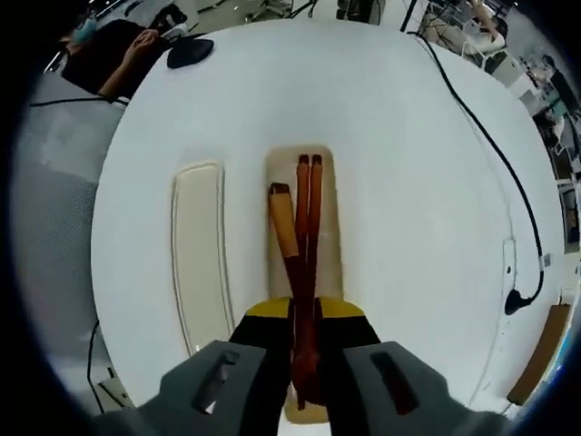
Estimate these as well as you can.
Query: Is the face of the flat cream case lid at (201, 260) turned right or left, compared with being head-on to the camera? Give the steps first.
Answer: Normal (right, down, forward): x=-0.08, y=-0.18, z=-0.98
Result: left
